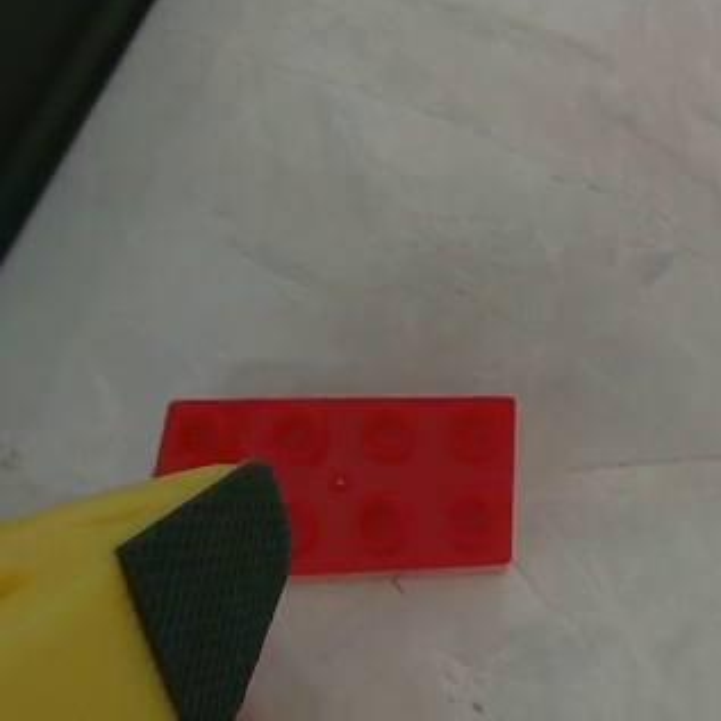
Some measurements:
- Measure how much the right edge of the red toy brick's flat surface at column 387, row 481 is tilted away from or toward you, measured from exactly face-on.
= Toward me by 2°.
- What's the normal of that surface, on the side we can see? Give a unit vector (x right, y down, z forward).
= [-0.07, -0.21, -0.98]
